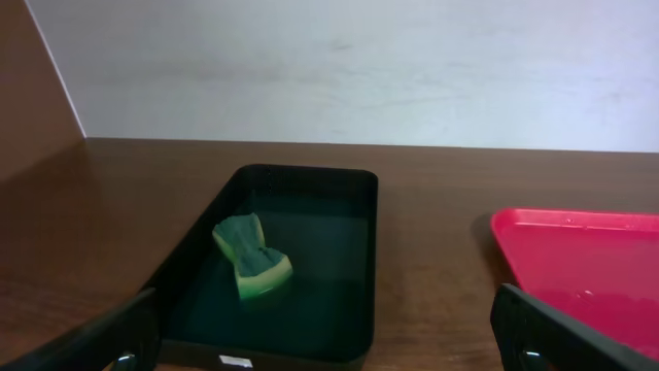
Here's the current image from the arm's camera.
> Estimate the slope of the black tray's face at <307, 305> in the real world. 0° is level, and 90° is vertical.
0°
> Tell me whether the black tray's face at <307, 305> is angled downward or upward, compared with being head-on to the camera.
Upward
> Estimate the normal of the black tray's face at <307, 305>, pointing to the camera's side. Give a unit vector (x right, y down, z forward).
[0.00, -0.86, -0.51]
